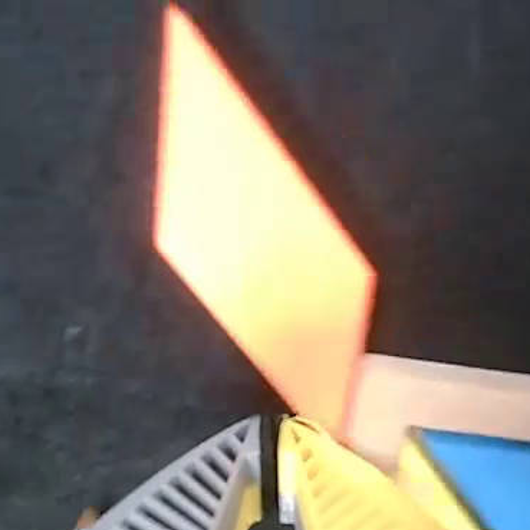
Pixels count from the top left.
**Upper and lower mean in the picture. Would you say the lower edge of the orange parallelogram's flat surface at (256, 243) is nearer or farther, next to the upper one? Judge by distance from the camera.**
Farther

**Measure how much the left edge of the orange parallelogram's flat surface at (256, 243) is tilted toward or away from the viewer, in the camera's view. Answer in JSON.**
{"direction": "away", "degrees": 5}

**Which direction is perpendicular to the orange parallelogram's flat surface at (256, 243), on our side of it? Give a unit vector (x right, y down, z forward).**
(-0.07, 0.19, -0.98)

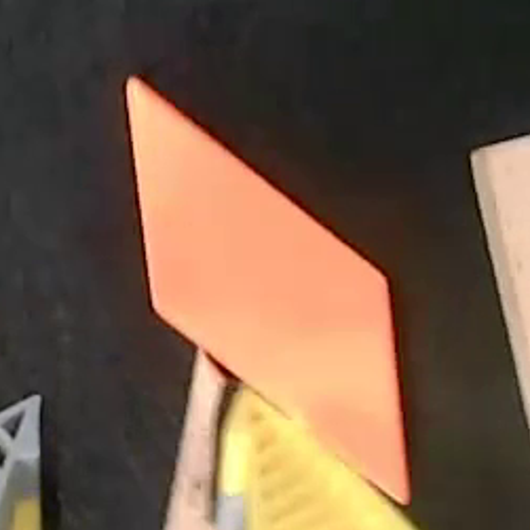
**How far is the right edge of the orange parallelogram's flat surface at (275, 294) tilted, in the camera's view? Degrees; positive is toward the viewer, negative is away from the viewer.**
-6

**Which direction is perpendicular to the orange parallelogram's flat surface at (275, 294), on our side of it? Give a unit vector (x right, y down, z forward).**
(0.09, 0.11, -0.99)

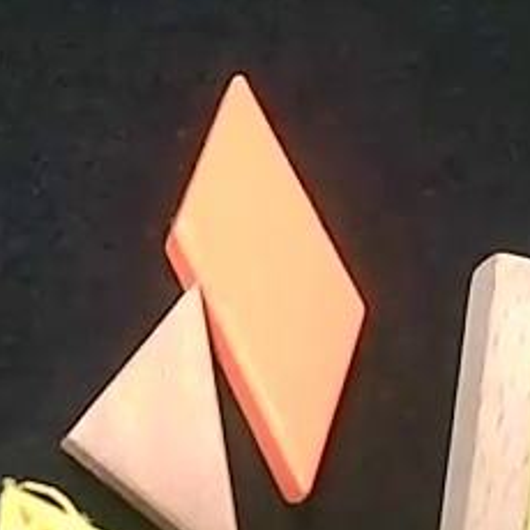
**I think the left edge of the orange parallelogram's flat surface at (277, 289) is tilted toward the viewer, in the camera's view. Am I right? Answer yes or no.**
Yes

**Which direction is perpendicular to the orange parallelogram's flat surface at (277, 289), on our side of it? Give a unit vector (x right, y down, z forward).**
(0.36, -0.38, -0.85)

